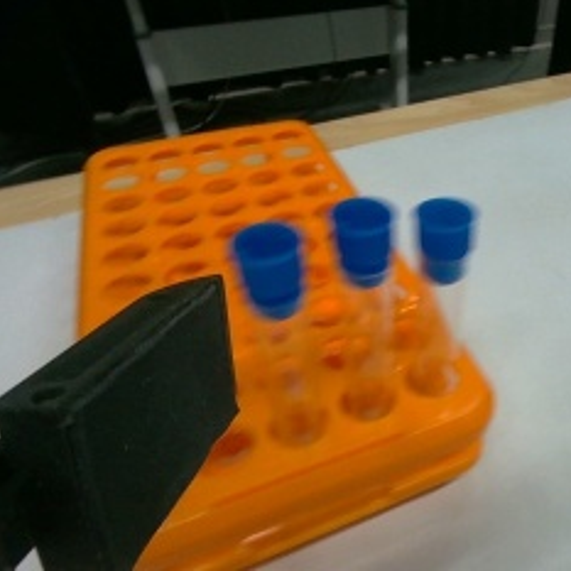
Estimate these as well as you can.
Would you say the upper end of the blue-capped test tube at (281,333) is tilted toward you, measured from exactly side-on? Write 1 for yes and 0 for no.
1
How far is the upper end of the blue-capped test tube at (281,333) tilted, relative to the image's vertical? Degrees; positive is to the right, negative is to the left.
-9
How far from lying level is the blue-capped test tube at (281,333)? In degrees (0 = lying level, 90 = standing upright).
84 deg
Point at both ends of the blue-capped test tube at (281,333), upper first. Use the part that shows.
(264,223) and (299,445)
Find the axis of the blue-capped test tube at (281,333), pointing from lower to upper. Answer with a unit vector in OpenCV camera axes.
[-0.09, -0.70, -0.71]
